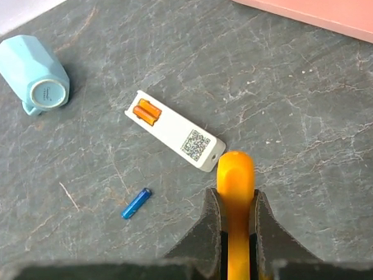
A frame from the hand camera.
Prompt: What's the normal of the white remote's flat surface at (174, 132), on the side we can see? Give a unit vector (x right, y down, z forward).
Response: x=-0.62, y=-0.33, z=-0.71

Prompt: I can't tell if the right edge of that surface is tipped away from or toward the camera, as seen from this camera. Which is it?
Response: toward the camera

